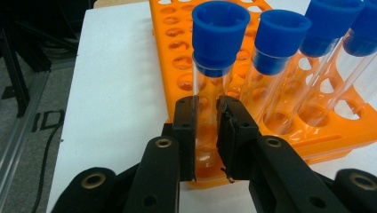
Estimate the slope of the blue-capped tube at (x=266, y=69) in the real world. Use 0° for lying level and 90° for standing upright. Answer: 86°.
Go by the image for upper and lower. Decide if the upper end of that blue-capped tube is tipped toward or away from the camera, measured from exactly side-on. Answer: Toward.
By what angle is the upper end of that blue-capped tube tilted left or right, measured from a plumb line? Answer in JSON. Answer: {"direction": "right", "degrees": 1}
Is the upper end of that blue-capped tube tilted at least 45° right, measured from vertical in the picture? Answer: No.
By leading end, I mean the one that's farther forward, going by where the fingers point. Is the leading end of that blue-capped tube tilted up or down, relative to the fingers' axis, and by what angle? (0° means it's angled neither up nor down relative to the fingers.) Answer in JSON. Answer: {"direction": "down", "degrees": 51}
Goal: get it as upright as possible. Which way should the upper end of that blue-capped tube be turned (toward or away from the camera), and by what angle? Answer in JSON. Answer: {"turn": "away", "degrees": 4}
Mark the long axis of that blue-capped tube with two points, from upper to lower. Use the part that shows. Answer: (x=289, y=11) and (x=247, y=119)
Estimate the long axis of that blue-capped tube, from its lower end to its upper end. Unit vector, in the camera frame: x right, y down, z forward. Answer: (-0.06, -0.56, -0.83)
